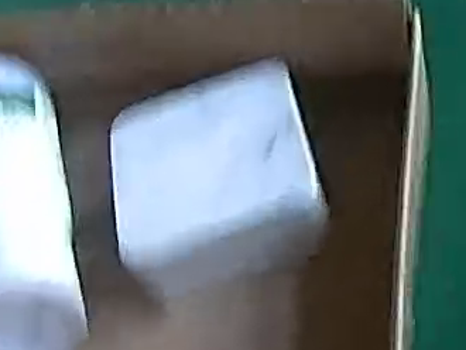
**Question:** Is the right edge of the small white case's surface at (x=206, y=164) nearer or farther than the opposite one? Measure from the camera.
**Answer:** Nearer.

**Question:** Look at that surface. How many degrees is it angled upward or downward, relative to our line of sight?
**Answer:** Up by 38 degrees.

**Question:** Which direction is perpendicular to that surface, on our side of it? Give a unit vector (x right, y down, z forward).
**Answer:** (-0.31, -0.57, -0.76)

